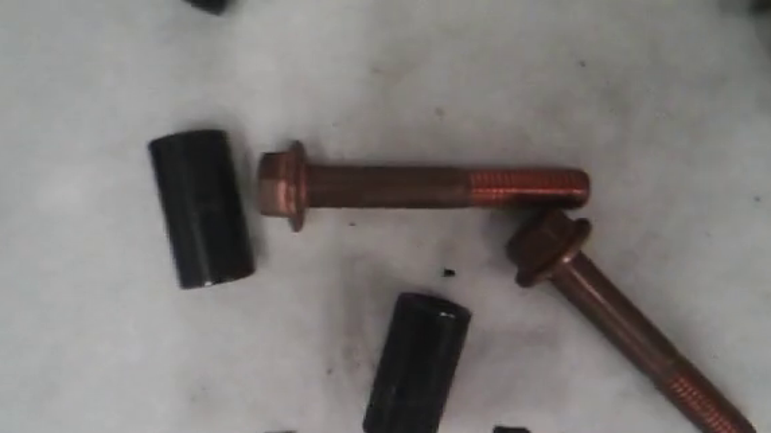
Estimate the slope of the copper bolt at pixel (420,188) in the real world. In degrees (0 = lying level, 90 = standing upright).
2°
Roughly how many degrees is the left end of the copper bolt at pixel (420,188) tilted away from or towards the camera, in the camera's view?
Towards the camera by 3°
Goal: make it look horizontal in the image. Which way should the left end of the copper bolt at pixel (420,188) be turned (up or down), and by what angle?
0°
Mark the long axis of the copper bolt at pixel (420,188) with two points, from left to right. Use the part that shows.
(258,187) and (589,188)
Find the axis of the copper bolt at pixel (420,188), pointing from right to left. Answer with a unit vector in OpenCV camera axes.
[-1.00, -0.01, 0.00]
